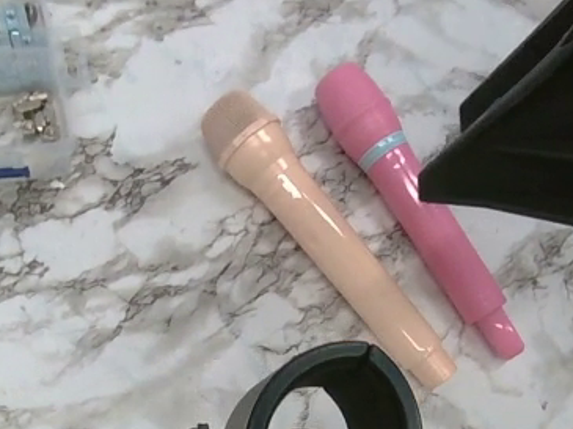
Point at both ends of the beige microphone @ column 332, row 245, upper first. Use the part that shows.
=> column 217, row 101 and column 441, row 383
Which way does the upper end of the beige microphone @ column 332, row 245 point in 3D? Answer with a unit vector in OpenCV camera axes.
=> [-0.63, -0.77, 0.10]
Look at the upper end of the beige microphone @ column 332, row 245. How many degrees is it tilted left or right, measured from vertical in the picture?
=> 38° left
